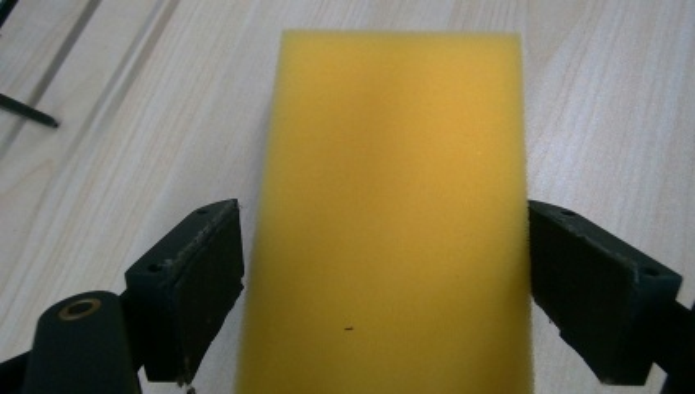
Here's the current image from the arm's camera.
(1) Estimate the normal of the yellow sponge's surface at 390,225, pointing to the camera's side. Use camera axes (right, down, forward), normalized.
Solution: [-0.06, -0.23, -0.97]
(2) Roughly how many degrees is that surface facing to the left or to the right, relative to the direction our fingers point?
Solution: To the left by 4 deg.
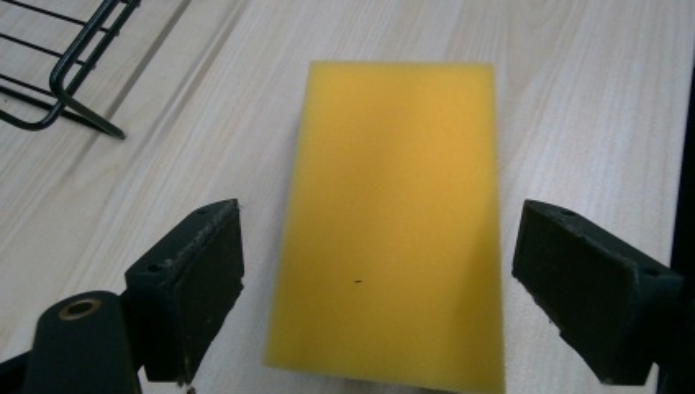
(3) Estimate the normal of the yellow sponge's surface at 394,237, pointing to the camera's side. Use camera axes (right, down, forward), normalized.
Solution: [-0.09, -0.32, -0.94]
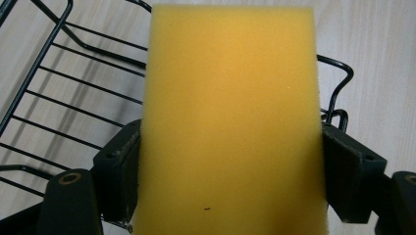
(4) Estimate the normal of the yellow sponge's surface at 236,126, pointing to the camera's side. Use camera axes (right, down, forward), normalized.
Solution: [0.02, -0.13, -0.99]
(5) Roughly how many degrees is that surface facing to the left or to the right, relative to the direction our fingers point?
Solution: To the right by 1 deg.
